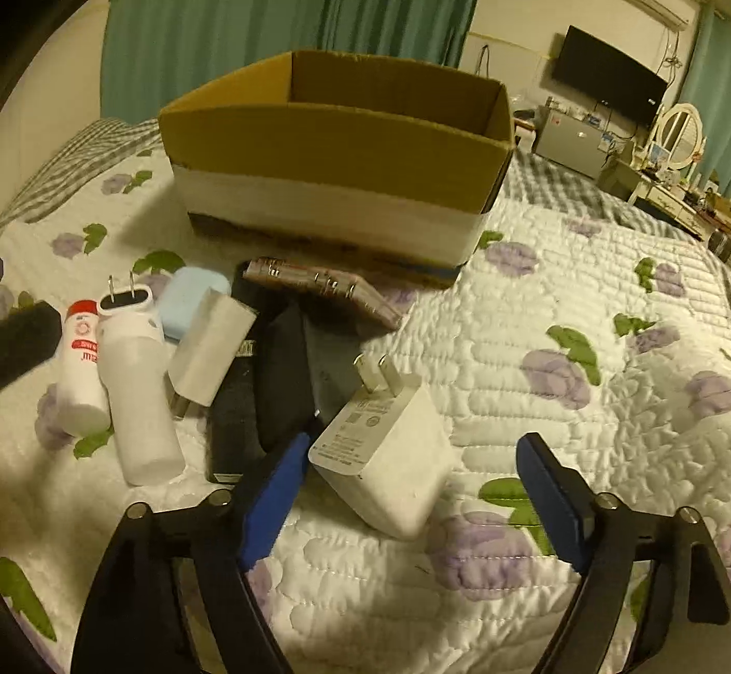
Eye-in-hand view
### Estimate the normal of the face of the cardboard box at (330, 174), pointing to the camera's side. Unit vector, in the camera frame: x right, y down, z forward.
[-0.25, 0.81, -0.53]

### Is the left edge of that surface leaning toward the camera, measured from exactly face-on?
no

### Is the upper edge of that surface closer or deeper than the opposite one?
closer

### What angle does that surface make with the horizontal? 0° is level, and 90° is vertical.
83°

